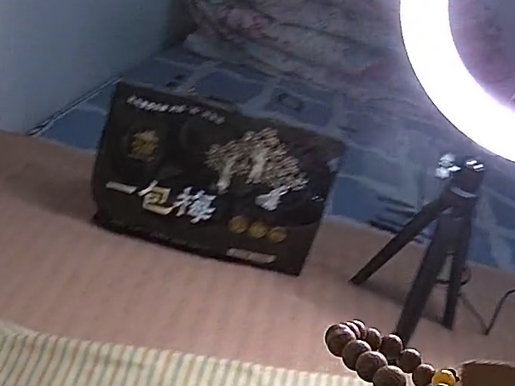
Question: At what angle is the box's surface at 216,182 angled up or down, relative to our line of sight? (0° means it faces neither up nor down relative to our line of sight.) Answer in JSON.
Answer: {"direction": "down", "degrees": 15}

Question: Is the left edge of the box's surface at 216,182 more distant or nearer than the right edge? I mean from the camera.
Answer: More distant

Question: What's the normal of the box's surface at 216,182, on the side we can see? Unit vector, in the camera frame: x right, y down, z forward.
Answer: [-0.10, 0.27, -0.96]

